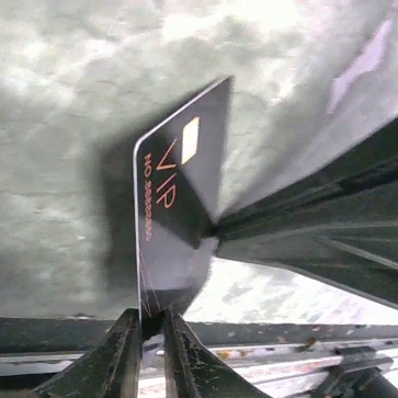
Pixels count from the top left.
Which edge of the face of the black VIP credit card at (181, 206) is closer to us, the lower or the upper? Upper
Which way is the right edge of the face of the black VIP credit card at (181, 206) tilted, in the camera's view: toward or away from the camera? Away
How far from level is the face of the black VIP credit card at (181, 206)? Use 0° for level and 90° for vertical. 20°
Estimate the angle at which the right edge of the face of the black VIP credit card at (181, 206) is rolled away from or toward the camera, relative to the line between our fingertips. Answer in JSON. {"direction": "away", "degrees": 55}
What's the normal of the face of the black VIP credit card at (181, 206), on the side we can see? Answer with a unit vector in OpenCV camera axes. [0.86, 0.31, -0.41]
